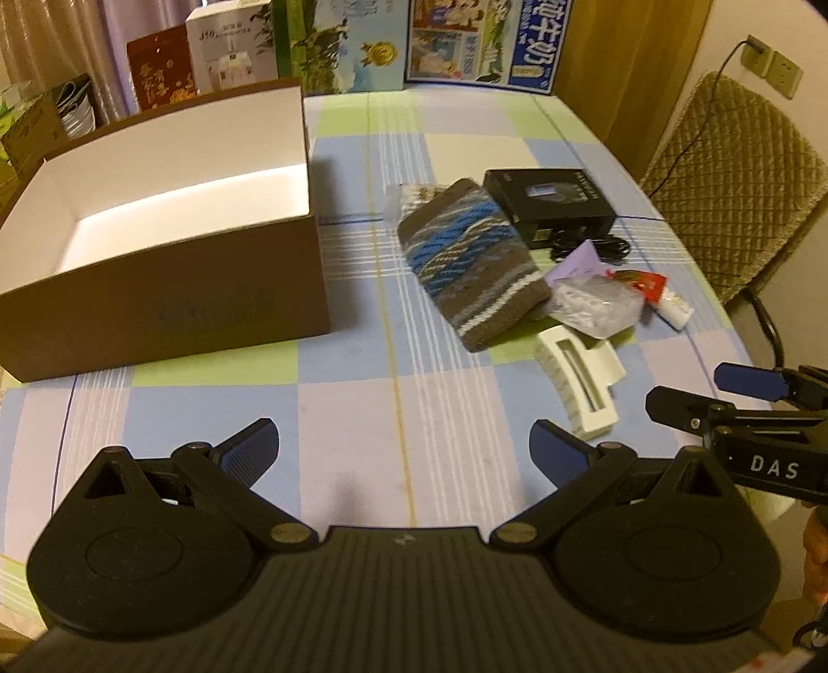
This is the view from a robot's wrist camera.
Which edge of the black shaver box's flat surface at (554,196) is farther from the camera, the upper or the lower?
the upper edge

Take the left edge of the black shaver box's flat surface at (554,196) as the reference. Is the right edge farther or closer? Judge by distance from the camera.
farther

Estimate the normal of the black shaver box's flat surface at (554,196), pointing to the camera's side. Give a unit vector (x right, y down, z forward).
x=0.08, y=-0.47, z=-0.88

